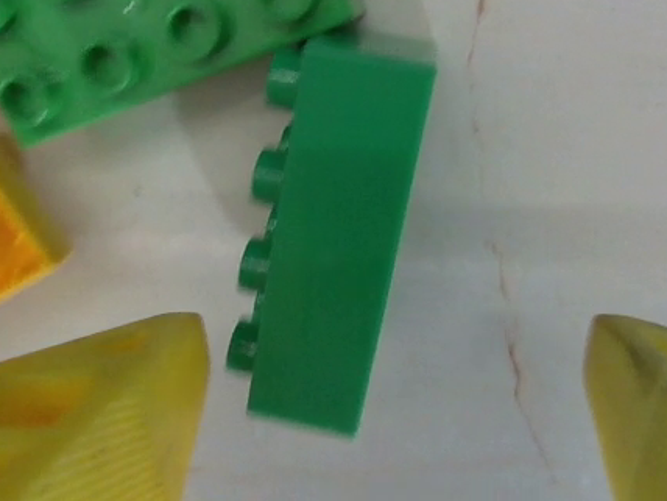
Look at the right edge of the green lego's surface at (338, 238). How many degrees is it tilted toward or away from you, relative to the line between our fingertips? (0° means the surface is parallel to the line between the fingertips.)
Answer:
toward by 2°
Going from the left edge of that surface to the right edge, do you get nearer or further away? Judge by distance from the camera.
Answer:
nearer
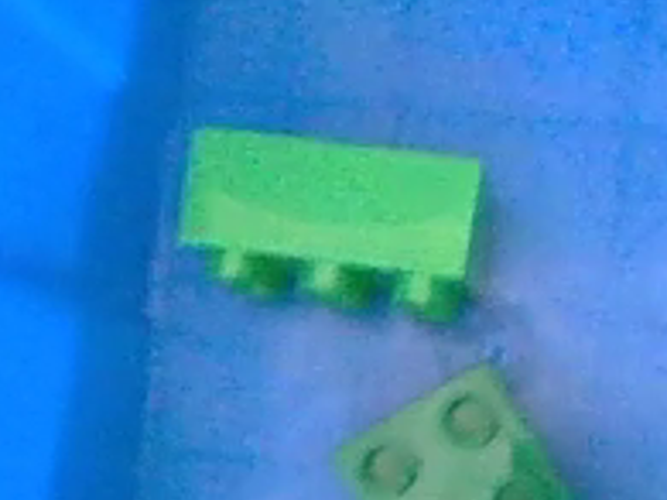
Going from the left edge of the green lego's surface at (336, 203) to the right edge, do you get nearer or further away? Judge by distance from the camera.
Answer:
nearer
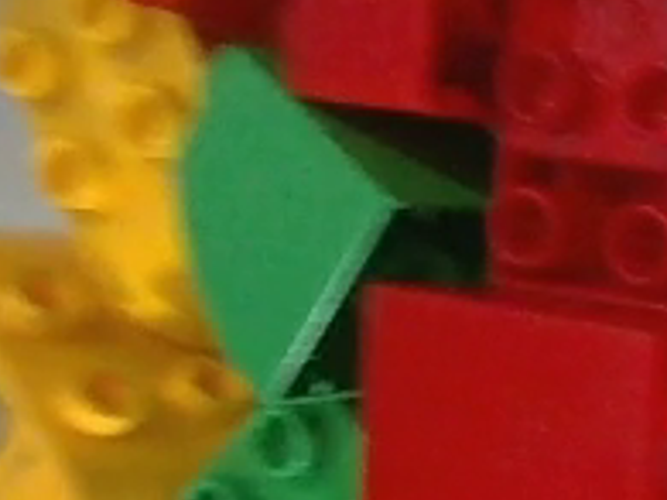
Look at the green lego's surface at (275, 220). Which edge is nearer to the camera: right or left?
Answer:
right
